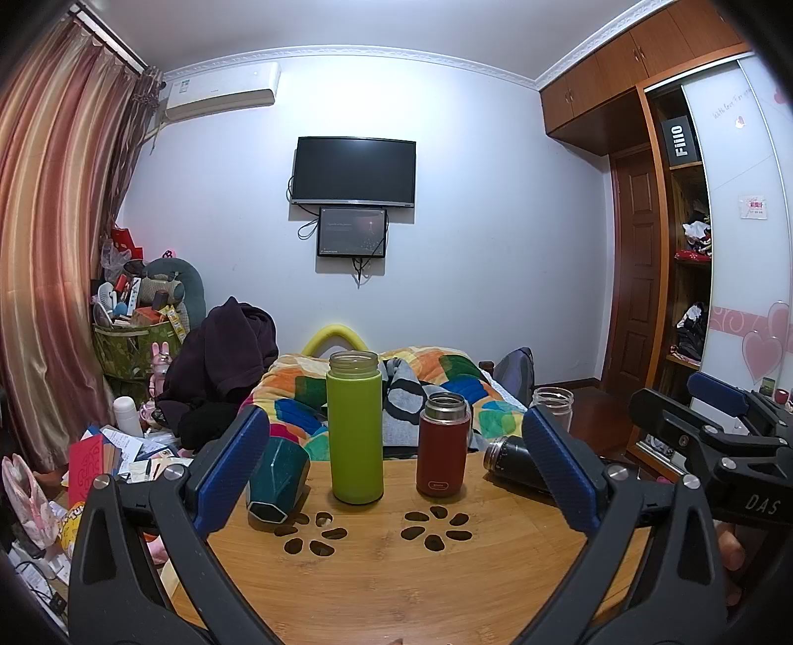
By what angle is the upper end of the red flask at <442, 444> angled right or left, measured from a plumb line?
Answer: 0 deg.
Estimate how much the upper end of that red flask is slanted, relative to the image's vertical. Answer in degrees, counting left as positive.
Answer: -5
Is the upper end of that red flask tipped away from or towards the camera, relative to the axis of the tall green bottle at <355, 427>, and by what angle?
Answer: Away by 3 deg.
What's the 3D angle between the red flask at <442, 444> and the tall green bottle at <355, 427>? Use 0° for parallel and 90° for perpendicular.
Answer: 3 deg.
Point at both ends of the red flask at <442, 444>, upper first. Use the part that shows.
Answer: <446, 391> and <438, 497>
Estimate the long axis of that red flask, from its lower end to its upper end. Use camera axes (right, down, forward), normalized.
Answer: (0.03, -1.00, -0.02)
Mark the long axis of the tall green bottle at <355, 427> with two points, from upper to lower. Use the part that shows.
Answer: <355, 351> and <357, 503>
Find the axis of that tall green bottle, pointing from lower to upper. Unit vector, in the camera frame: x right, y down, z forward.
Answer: (0.03, -1.00, -0.08)
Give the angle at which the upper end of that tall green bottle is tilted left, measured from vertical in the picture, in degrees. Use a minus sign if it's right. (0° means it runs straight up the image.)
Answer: 1
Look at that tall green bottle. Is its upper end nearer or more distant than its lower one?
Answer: Nearer.
